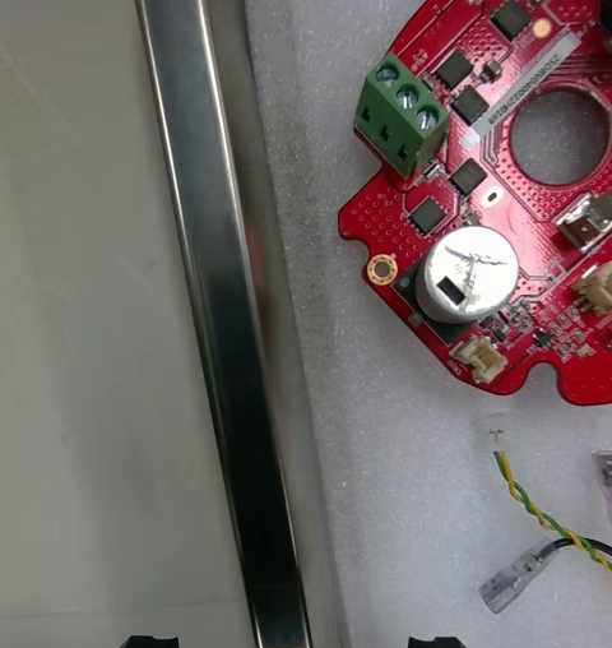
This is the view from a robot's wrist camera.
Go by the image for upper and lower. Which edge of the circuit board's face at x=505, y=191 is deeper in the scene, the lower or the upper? the upper edge
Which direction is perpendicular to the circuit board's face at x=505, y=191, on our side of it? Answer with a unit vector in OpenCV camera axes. x=-0.09, y=-0.07, z=-0.99
